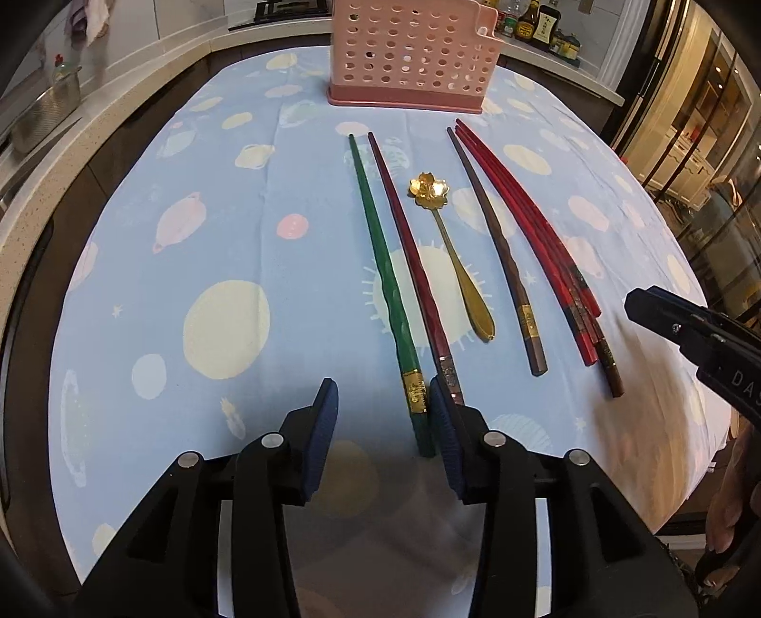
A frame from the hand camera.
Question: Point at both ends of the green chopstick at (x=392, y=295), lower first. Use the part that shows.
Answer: (x=430, y=457) and (x=350, y=134)

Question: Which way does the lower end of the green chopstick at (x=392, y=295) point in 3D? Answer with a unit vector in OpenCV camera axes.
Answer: (0.19, 0.88, -0.44)

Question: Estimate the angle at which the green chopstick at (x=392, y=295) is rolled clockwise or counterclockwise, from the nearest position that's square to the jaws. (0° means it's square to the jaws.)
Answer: counterclockwise by 15°

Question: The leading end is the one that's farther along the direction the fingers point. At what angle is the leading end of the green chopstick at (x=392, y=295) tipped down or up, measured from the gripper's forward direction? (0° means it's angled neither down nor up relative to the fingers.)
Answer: up by 48°

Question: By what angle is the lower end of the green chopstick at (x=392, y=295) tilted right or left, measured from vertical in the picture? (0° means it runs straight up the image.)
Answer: right by 14°

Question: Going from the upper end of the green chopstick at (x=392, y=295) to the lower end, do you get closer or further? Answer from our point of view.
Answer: closer

